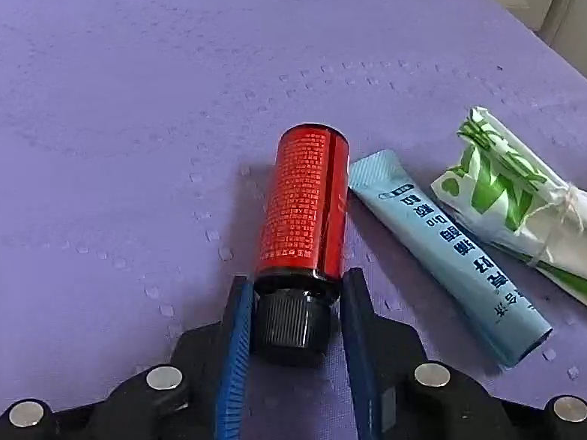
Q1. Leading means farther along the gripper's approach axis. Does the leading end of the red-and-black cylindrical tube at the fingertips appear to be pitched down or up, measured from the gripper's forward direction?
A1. up

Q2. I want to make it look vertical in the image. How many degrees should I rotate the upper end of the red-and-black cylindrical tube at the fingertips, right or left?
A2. turn it 8° left

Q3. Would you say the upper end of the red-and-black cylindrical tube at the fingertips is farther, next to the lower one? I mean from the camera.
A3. yes

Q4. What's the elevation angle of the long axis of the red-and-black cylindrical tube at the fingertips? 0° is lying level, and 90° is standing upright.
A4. 8°

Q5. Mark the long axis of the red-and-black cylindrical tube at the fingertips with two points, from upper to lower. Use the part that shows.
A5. <320, 124> and <286, 364>

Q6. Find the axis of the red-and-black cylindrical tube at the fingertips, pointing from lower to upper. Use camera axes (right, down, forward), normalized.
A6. (0.14, -0.89, 0.44)

